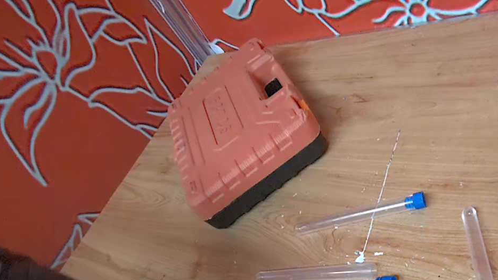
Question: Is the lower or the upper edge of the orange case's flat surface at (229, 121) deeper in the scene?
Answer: the upper edge

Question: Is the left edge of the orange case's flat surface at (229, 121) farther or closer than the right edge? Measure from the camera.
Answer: farther

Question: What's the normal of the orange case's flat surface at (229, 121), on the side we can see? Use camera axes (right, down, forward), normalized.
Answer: (-0.56, -0.69, -0.46)

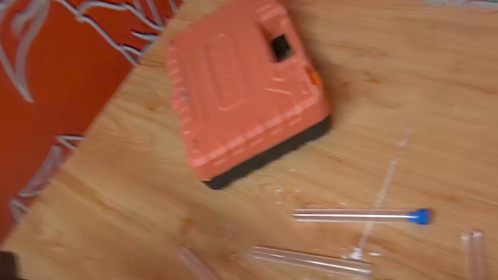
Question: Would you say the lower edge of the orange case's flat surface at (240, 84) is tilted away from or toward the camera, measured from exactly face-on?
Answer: toward the camera

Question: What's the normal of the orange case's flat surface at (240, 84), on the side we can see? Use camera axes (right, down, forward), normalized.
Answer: (-0.38, -0.66, -0.64)

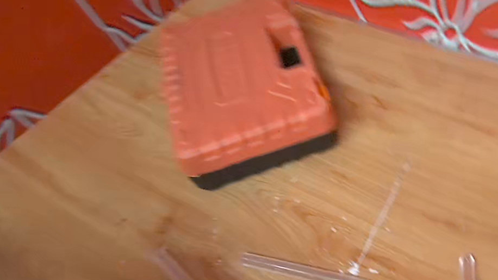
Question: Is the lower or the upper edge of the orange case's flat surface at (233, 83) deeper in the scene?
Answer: the upper edge

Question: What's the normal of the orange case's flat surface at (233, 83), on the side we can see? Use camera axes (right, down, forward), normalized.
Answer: (-0.32, -0.74, -0.59)

